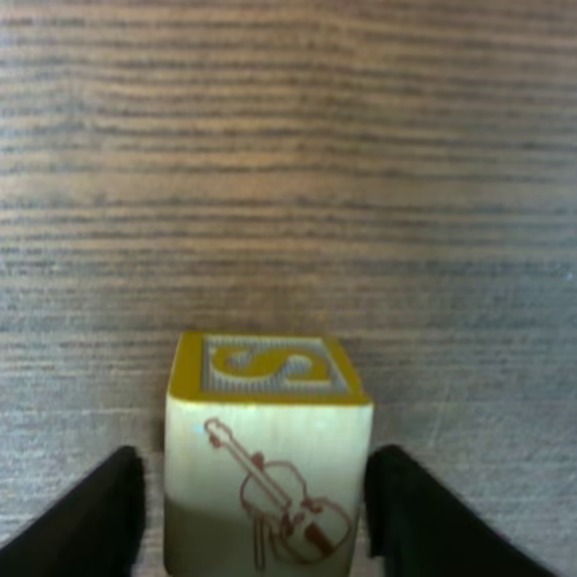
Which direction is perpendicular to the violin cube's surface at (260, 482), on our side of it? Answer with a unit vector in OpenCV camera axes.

x=0.08, y=0.16, z=-0.98

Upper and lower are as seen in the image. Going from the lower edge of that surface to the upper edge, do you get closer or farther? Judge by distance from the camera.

Closer.

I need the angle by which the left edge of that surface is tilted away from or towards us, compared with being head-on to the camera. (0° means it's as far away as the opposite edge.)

2° towards.

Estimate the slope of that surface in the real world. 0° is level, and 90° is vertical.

6°.

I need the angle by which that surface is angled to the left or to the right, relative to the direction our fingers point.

2° right.

